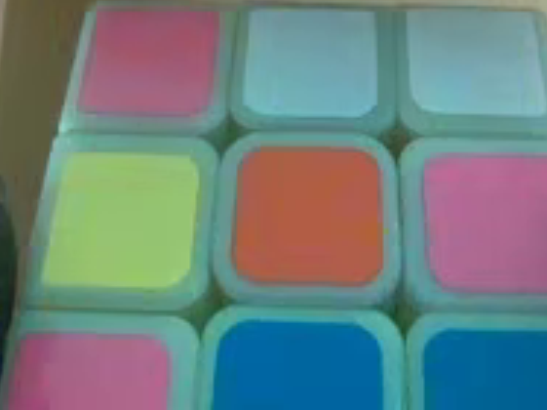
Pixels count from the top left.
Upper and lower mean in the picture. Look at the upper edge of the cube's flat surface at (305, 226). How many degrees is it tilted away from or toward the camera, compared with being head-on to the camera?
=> away by 23°
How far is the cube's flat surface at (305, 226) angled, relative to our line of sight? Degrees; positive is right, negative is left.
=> -3
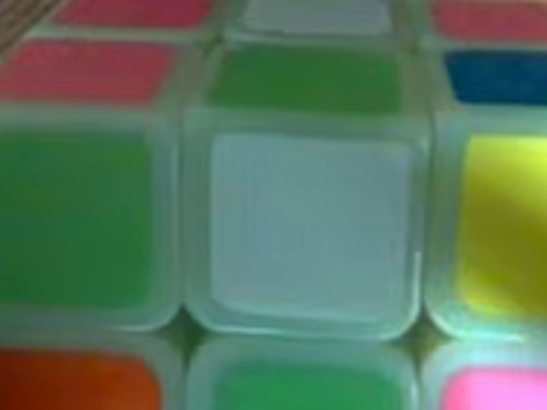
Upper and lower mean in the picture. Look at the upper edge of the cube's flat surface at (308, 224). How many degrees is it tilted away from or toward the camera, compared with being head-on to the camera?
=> toward by 25°
